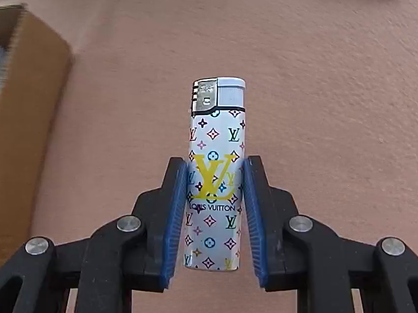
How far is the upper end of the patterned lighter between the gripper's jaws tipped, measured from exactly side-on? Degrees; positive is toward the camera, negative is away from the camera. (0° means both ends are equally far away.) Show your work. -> Ends: upper (216, 77); lower (211, 270)
Axis, lower to upper (right, down, forward): (0.03, -1.00, 0.05)
Result: 0
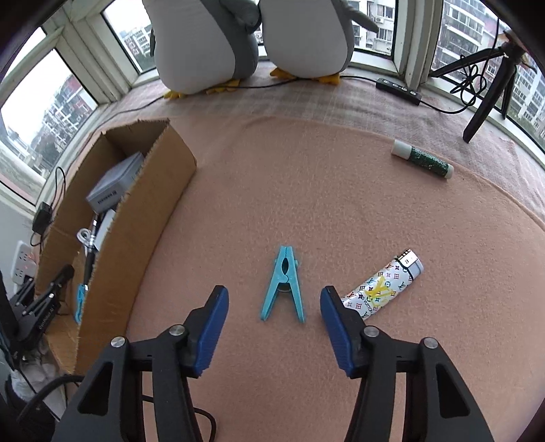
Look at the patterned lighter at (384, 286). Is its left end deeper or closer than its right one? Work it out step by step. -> Ends: left (348, 313); right (418, 257)
Axis, right to left (right, down, forward): (-0.86, 0.51, -0.08)
Result: Closer
